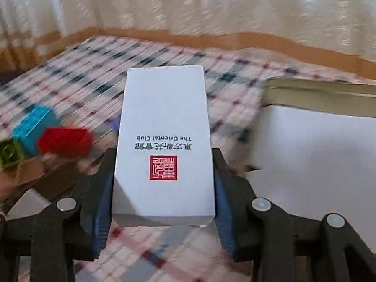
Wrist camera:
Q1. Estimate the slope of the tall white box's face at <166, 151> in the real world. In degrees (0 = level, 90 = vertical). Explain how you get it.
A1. Normal (right, down, forward): x=0.04, y=-0.42, z=-0.91
Up: x=-0.12, y=-0.72, z=-0.68
Result: 24 degrees

